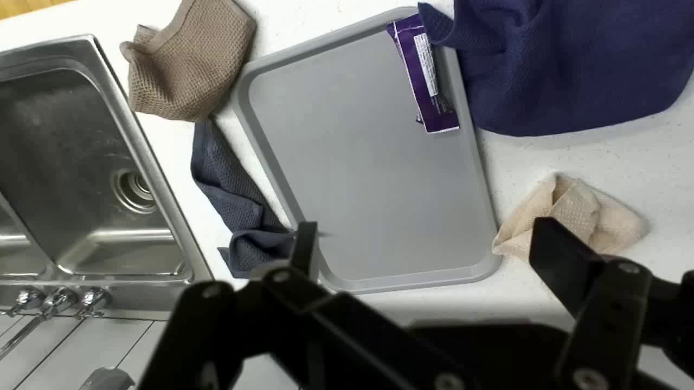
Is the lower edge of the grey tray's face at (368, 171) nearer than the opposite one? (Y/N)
N

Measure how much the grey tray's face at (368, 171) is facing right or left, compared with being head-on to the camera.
Left by 12 deg.

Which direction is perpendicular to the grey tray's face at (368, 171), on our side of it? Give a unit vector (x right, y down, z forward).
x=-0.23, y=0.52, z=-0.82

